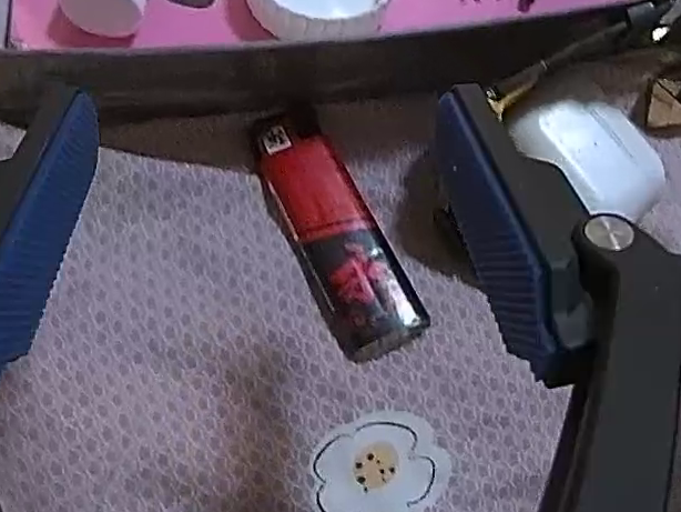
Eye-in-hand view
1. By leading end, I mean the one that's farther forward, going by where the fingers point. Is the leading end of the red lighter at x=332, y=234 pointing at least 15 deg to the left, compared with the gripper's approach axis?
yes
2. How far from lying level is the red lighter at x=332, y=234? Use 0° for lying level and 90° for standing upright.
6 deg
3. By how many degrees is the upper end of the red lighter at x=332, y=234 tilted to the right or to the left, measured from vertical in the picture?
26 deg left
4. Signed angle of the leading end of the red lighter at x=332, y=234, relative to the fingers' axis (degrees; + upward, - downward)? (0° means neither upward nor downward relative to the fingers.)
27
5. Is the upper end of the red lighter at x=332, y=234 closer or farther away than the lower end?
farther away
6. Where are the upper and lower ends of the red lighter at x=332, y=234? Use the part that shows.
x=274, y=115 and x=391, y=352
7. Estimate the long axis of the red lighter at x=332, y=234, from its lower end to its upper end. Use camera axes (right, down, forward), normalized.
x=-0.42, y=-0.87, z=0.26
